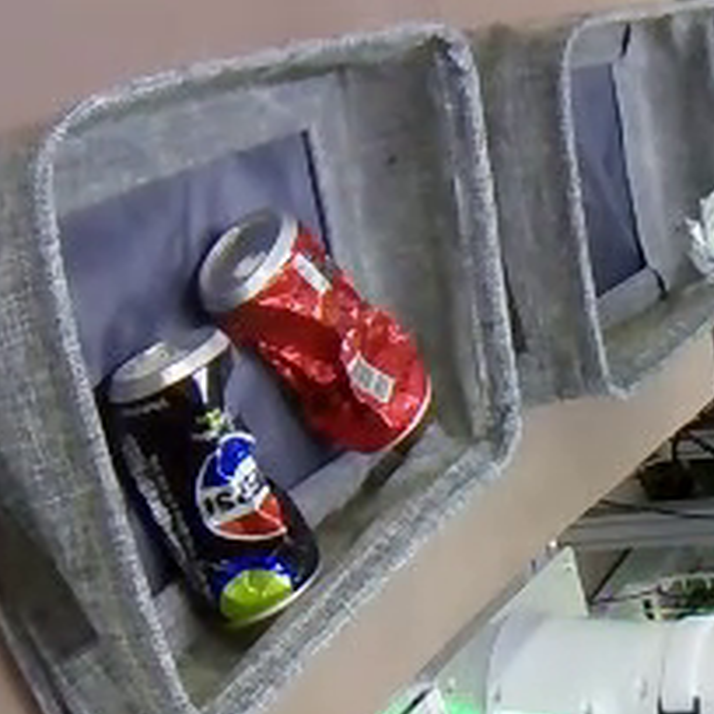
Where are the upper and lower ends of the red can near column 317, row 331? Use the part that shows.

column 225, row 233 and column 412, row 430

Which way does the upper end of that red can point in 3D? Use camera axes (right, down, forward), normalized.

(-0.54, -0.55, -0.64)

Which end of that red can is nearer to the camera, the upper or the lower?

the upper end

